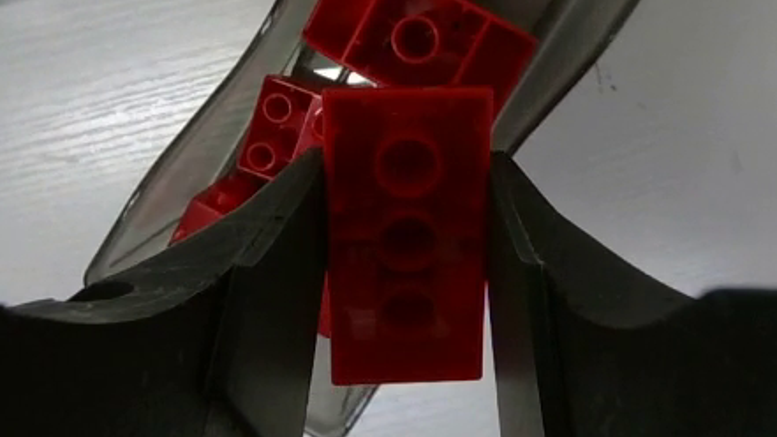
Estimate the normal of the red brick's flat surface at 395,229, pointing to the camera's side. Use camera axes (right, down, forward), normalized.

x=-0.03, y=0.39, z=-0.92

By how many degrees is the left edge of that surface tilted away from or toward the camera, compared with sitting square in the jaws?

3° toward

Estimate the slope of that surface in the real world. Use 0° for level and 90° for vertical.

8°

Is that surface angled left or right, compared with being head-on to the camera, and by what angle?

1° left

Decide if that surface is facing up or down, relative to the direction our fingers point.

up

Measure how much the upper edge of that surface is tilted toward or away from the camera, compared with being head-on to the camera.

24° toward

